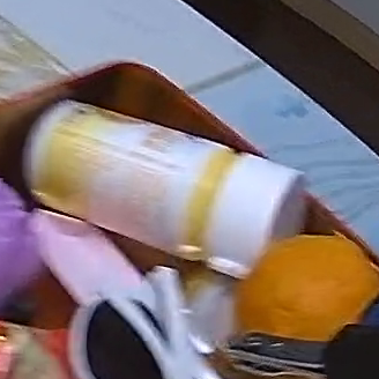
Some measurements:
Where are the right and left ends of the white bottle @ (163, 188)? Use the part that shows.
(300, 237) and (26, 141)
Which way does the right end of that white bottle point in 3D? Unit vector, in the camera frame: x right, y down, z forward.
(0.89, 0.30, -0.35)
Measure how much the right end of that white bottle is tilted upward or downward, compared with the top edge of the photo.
19° down.
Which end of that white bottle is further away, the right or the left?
Left.
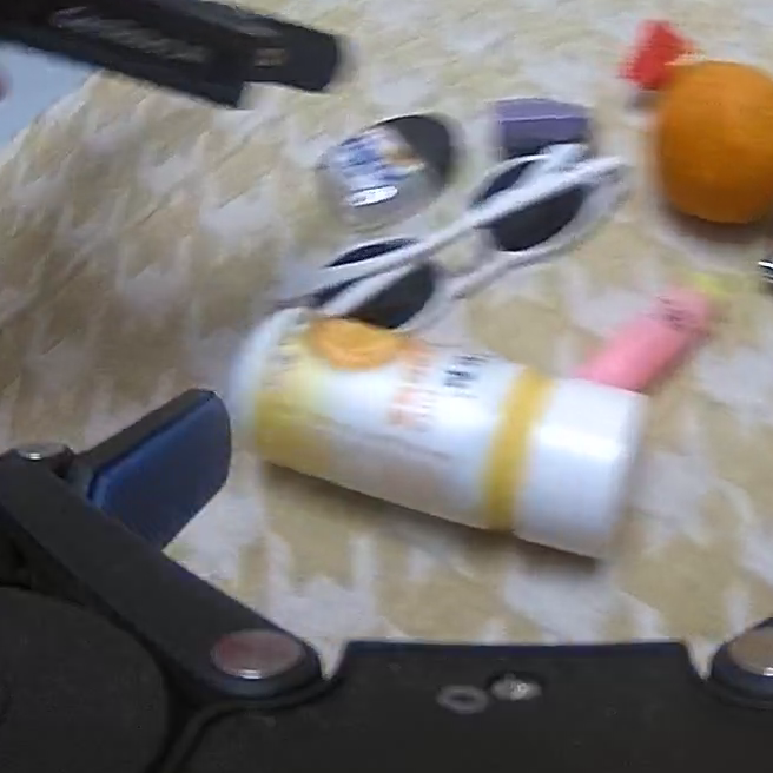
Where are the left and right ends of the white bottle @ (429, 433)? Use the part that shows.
(234, 366) and (627, 490)
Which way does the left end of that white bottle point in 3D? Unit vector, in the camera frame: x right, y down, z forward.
(-0.90, -0.28, 0.34)
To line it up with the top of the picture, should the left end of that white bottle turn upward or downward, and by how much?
Turn it 18° down.
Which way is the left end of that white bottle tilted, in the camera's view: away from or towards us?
Away.
